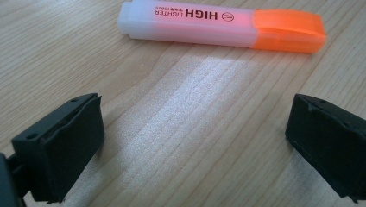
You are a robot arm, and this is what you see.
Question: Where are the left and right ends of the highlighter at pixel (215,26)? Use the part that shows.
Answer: (117,20) and (327,35)

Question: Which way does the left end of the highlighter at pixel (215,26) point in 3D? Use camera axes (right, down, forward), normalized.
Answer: x=-1.00, y=-0.07, z=-0.01

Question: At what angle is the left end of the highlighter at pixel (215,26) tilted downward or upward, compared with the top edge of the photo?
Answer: 4° up

